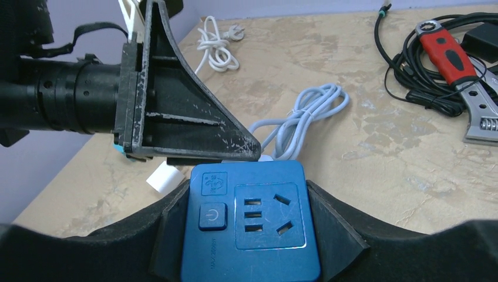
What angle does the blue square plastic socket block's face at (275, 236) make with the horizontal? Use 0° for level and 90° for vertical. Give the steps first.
Normal (right, down, forward): x=-0.07, y=-0.54, z=-0.84
Up: x=-0.35, y=-0.59, z=-0.73
Result: 17°
